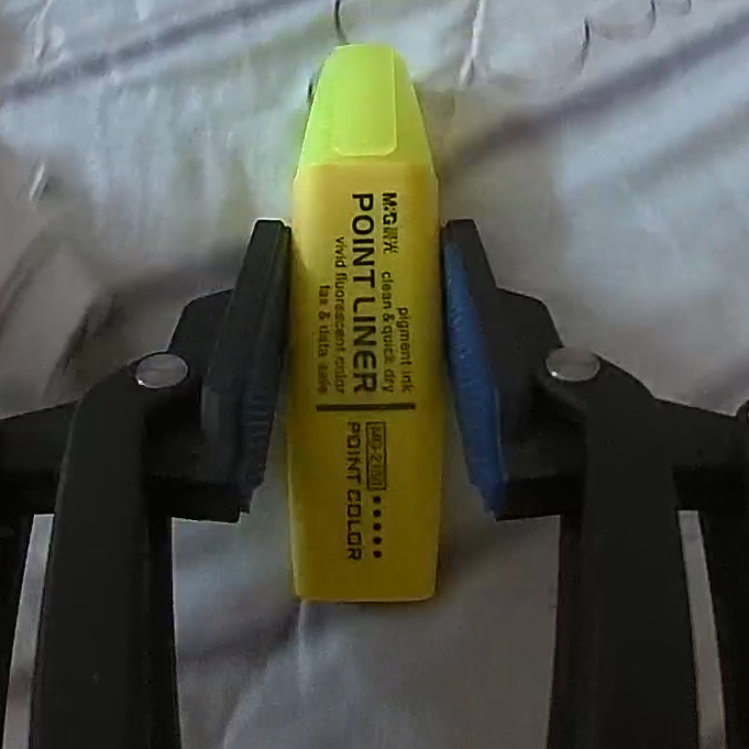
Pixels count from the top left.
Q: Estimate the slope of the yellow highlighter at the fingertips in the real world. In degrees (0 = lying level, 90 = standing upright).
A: 9 degrees
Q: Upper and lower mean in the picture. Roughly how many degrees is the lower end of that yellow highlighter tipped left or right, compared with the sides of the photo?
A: 1 degree right
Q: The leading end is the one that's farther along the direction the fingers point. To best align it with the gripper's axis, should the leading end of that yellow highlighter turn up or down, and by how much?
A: turn it 45 degrees down
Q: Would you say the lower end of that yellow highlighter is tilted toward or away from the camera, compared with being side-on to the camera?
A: toward the camera
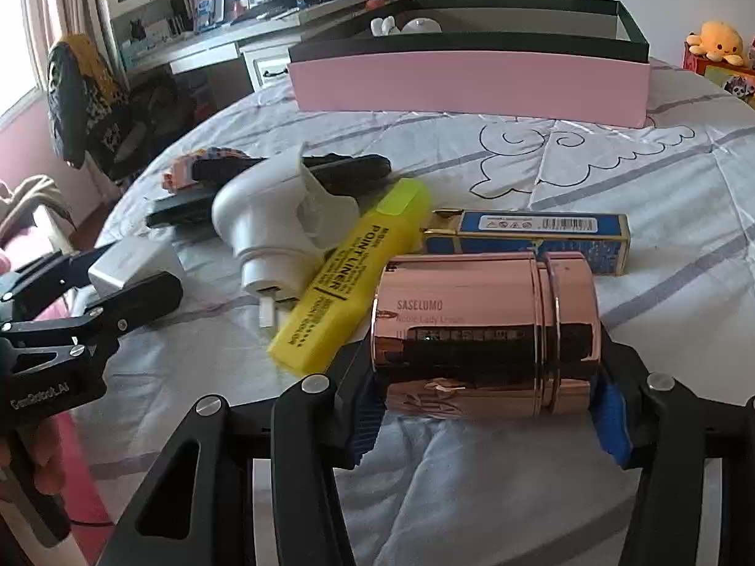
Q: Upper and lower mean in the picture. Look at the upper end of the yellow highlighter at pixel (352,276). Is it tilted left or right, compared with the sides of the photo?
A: right
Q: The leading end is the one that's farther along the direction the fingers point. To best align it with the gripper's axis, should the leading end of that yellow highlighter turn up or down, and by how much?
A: turn it 27 degrees down
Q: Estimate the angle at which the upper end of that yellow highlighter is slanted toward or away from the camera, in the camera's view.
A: 29 degrees away from the camera
